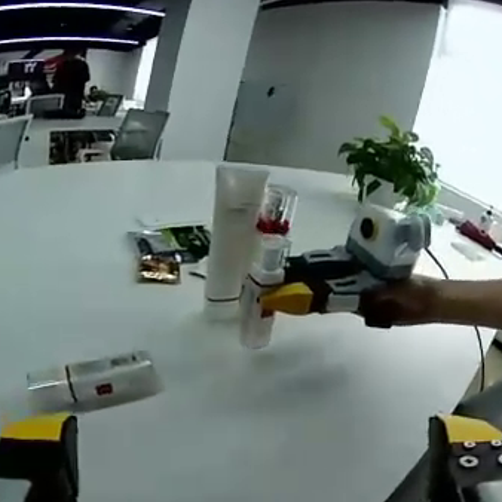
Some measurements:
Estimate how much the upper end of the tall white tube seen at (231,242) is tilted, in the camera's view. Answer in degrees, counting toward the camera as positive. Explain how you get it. Ends: upper (244,166); lower (220,319)
Axis, lower to upper (right, down, forward): x=0.17, y=-0.90, z=-0.40
Result: 24
